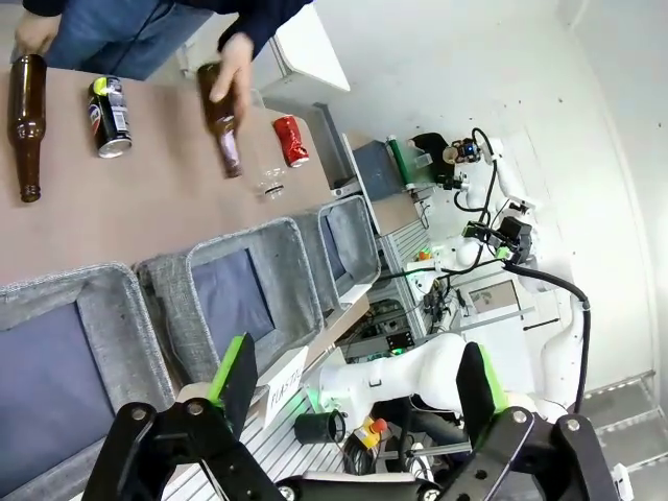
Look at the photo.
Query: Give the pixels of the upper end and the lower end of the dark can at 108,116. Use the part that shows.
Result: 102,76 and 116,156
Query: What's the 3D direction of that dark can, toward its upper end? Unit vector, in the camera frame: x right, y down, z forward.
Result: (-0.32, -0.95, -0.04)
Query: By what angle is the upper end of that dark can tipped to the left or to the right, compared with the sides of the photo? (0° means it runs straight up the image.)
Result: 10 degrees left
